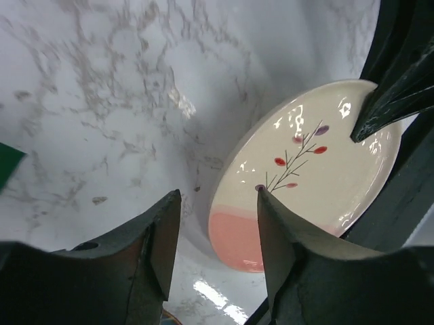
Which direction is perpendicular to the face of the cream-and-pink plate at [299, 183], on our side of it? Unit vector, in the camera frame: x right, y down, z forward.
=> [0.39, 0.42, -0.82]
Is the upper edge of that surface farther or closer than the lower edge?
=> closer
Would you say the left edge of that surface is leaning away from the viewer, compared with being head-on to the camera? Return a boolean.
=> false
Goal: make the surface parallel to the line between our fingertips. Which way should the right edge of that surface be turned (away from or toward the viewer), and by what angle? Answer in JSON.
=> {"turn": "toward", "degrees": 24}
